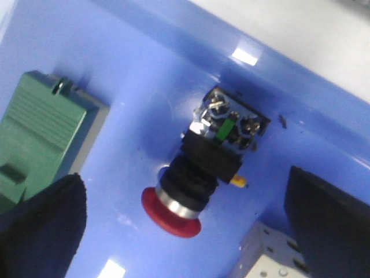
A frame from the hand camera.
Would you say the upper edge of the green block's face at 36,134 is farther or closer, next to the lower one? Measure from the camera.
Closer.
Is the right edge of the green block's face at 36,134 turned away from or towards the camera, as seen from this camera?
Towards.
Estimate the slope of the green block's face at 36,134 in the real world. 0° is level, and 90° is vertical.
3°.
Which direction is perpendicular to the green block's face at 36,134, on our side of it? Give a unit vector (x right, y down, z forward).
[-0.12, 0.15, -0.98]
